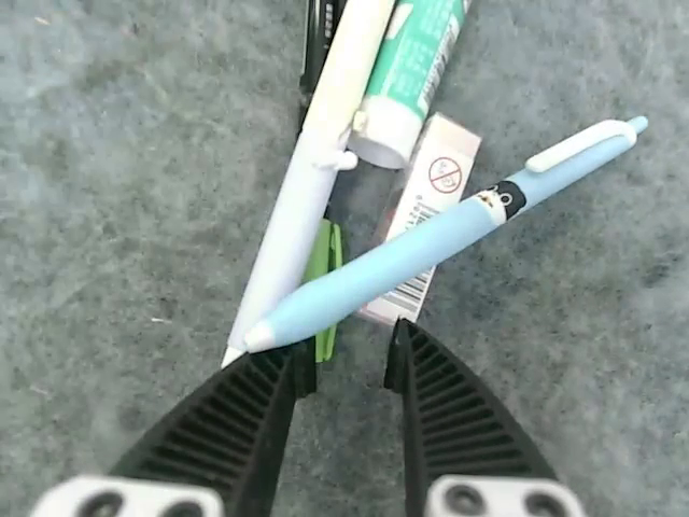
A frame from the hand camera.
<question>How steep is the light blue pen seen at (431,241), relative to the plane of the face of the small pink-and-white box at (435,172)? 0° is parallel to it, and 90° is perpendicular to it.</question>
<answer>3°</answer>
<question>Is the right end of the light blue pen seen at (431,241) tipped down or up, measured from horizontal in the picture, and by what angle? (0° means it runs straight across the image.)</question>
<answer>up by 30°</answer>
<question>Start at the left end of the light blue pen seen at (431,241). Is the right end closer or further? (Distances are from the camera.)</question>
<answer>further</answer>
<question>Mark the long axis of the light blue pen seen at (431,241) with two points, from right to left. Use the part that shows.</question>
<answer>(645,116) and (245,349)</answer>
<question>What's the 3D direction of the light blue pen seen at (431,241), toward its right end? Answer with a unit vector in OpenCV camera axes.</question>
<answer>[0.85, -0.47, 0.24]</answer>
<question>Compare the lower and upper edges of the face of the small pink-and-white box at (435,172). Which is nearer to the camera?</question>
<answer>lower</answer>
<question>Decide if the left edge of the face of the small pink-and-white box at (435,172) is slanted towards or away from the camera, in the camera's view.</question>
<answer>towards</answer>
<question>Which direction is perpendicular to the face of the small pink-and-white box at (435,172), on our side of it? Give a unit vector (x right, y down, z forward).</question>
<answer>[0.17, -0.09, -0.98]</answer>
